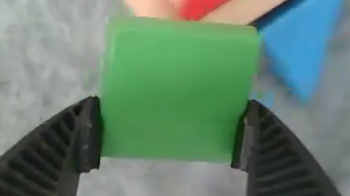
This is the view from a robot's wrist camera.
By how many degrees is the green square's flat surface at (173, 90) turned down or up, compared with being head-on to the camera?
21 deg down
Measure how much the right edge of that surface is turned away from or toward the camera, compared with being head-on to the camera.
6 deg away
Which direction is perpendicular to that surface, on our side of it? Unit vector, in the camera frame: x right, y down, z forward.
x=0.10, y=0.37, z=-0.92
